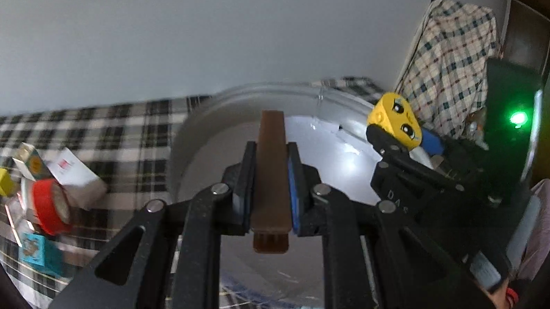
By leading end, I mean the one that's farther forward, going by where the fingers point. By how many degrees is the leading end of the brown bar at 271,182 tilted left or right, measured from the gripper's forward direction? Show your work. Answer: Ends: upper 273,110; lower 270,253
Axis, lower to upper (right, down, forward): (0.00, -0.70, 0.71)
Fingers: (-0.03, -0.52, 0.85)
Result: right by 2°
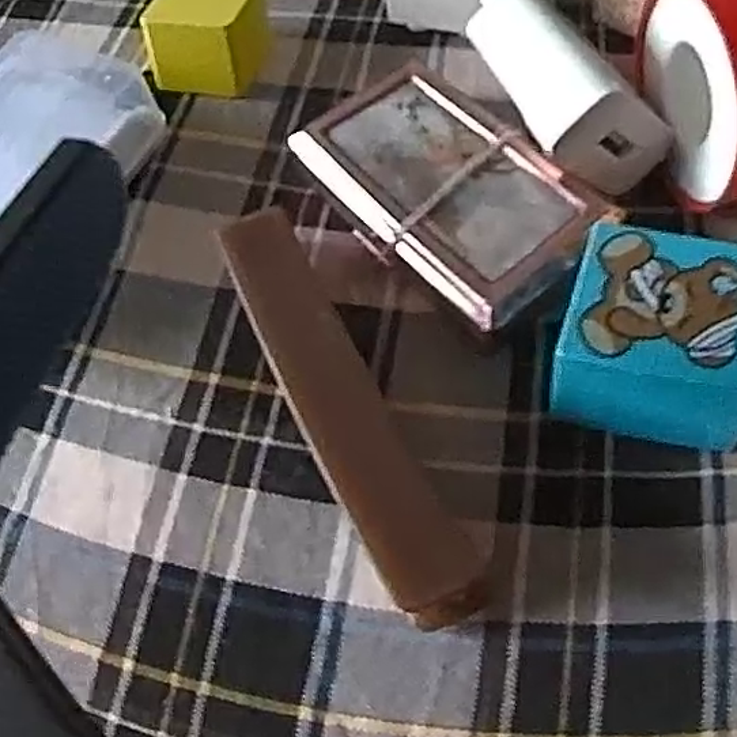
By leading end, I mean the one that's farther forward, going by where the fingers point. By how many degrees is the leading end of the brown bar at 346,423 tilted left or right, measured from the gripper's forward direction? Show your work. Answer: Ends: upper 243,218; lower 465,617
Axis, lower to upper (right, down, forward): (-0.42, -0.77, 0.48)
Fingers: (0.09, -0.73, 0.68)
Result: left by 30°
